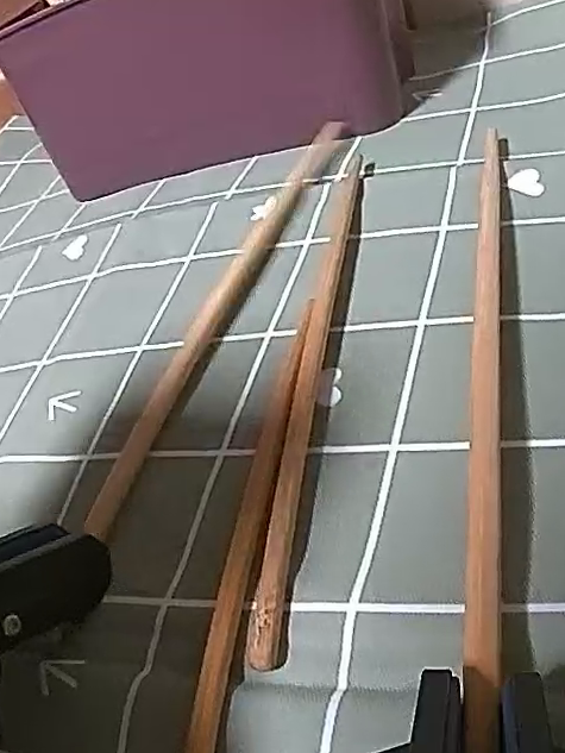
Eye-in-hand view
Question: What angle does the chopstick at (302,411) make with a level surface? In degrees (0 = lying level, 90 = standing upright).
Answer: 1 degree

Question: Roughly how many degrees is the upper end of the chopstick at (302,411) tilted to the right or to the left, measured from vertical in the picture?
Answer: Right by 11 degrees

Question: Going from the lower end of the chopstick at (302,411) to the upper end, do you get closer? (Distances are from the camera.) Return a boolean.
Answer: False

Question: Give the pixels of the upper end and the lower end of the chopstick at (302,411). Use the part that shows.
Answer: (360,155) and (261,671)

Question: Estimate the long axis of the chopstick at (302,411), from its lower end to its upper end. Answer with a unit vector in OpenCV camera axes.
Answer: [0.16, -0.70, 0.70]

